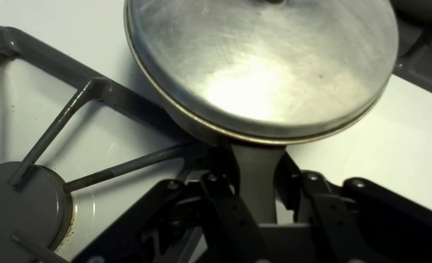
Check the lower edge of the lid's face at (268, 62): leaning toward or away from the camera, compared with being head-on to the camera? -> Toward the camera.
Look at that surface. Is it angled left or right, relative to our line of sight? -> Right.
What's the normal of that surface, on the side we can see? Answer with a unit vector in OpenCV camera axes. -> [0.13, -0.27, -0.95]
